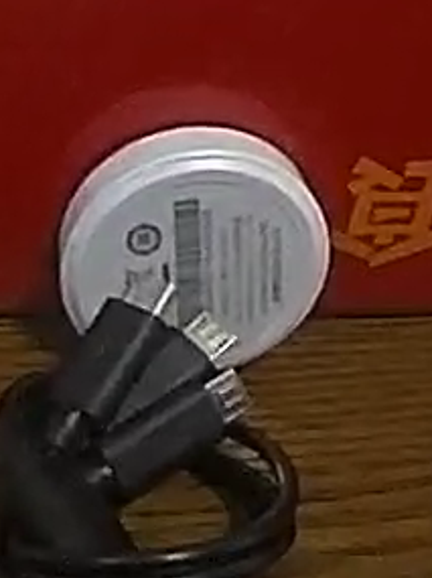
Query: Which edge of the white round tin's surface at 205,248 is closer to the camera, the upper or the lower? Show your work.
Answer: Normal (right, down, forward): (0.21, 0.53, -0.82)
Result: The upper edge
